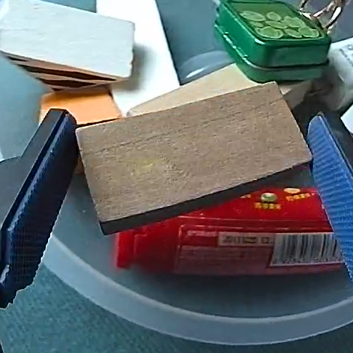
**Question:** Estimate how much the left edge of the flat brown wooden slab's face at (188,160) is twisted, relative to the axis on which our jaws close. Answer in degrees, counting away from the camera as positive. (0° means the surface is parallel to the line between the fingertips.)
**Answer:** -2

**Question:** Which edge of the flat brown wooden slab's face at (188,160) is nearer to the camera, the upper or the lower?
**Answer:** lower

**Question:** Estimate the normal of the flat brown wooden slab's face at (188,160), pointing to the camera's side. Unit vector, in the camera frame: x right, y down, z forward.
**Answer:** (0.02, -0.32, -0.95)

